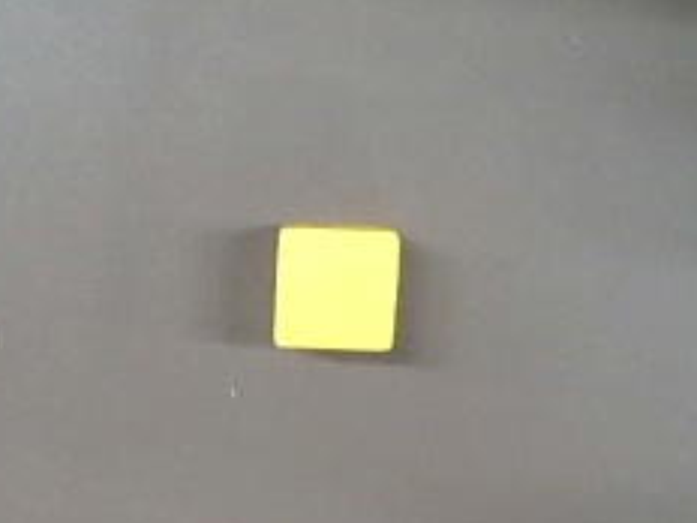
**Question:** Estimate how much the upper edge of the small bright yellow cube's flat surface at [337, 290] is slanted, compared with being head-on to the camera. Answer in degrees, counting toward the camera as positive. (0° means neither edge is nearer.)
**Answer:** 3

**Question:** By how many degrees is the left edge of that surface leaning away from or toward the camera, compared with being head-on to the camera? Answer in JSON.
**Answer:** {"direction": "toward", "degrees": 3}

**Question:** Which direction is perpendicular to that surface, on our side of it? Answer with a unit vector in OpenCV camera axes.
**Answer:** x=0.06, y=0.03, z=-1.00

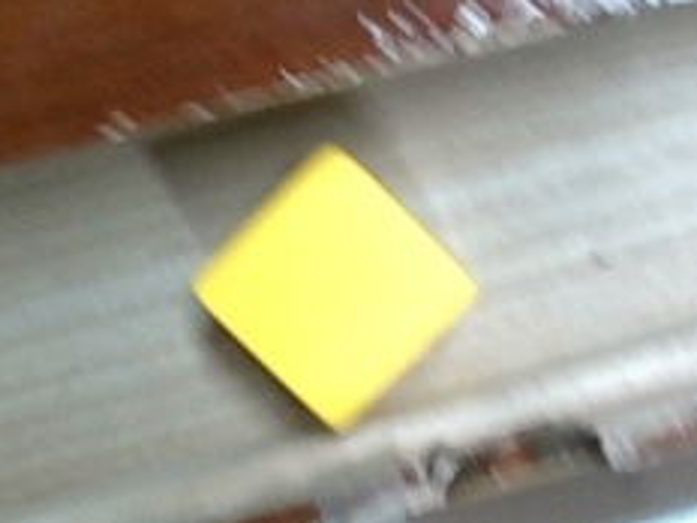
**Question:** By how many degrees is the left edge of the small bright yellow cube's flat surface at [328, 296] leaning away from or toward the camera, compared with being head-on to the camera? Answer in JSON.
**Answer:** {"direction": "away", "degrees": 5}

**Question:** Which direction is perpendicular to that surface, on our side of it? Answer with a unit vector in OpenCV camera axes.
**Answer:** x=-0.07, y=-0.01, z=-1.00

